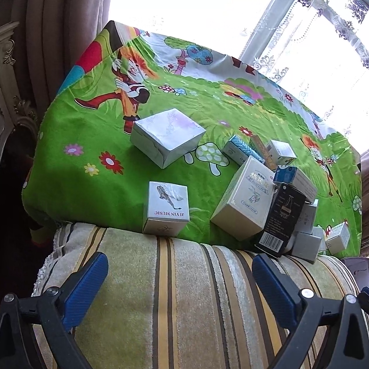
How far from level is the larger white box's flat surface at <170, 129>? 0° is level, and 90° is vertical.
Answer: 5°
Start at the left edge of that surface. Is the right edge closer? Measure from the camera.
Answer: no
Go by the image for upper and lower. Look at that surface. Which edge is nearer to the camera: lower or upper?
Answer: lower
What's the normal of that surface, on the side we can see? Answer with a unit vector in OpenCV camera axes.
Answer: [0.36, -0.56, -0.75]
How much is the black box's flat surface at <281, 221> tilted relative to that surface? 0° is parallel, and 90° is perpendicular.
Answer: 40°
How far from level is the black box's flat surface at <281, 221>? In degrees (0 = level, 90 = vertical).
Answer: 35°
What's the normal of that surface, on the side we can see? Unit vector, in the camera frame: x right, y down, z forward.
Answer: [-0.18, -0.22, -0.96]
